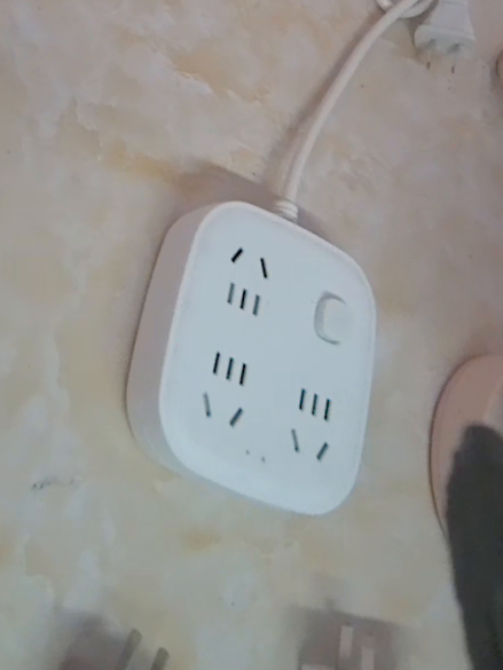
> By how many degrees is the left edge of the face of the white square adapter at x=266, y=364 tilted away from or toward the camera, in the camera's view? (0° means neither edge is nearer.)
36° toward
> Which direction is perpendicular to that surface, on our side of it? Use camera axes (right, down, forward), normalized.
x=0.58, y=-0.03, z=-0.82
